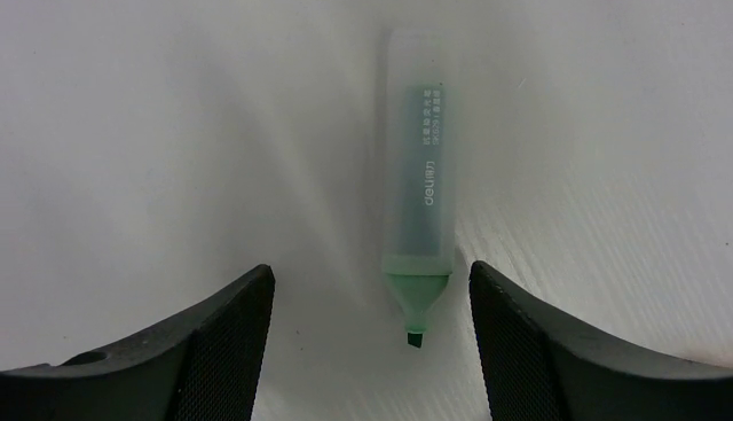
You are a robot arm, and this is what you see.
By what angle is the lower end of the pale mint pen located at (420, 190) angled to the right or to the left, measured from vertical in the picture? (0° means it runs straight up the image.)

0 deg

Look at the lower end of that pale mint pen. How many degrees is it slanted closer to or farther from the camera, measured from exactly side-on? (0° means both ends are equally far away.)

Closer to the camera by 4 deg

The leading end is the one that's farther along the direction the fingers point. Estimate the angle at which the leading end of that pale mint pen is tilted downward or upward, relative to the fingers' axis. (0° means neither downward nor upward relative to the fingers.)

Upward by 39 deg

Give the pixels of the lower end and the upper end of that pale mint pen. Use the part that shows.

(419, 347) and (420, 29)

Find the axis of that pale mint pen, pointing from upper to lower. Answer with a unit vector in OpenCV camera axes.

(-0.01, 1.00, -0.02)

